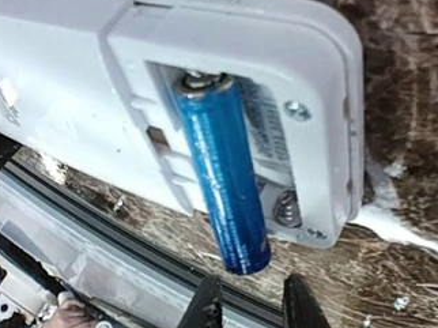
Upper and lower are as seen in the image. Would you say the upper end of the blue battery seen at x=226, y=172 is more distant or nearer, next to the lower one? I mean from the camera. nearer
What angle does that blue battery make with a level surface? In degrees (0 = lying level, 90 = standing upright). 15 degrees
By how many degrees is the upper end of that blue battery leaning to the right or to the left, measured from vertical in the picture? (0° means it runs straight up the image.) left by 12 degrees
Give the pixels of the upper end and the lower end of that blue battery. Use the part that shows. x=205, y=70 and x=248, y=274
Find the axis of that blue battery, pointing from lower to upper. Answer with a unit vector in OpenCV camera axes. [-0.17, -0.78, -0.61]
